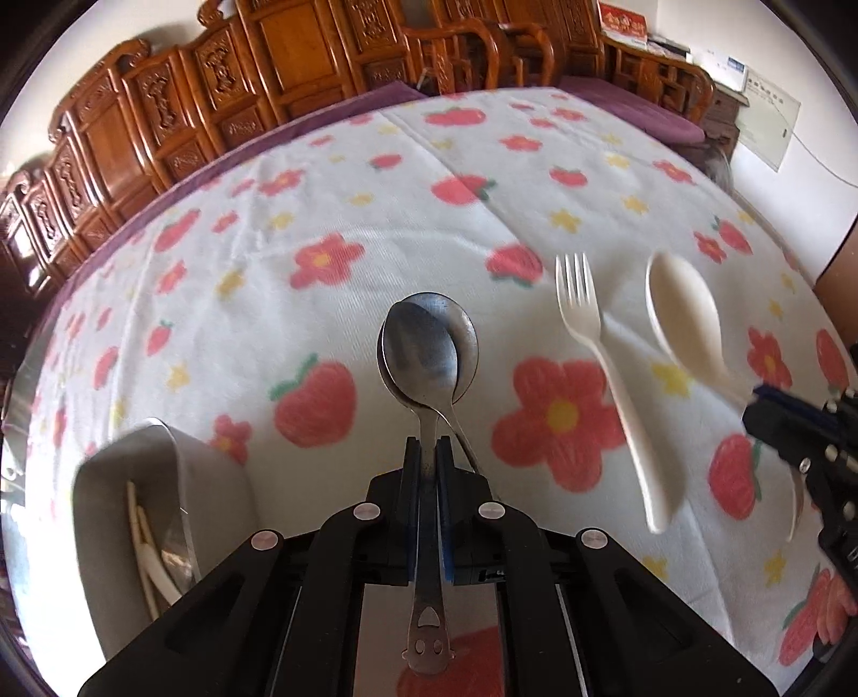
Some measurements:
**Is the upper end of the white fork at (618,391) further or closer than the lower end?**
Further.

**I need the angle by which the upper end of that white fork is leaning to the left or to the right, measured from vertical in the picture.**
Left by 22 degrees.

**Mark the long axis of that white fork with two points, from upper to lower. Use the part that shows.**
(552,259) and (663,531)

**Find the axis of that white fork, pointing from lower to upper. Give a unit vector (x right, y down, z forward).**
(-0.19, -0.83, 0.52)

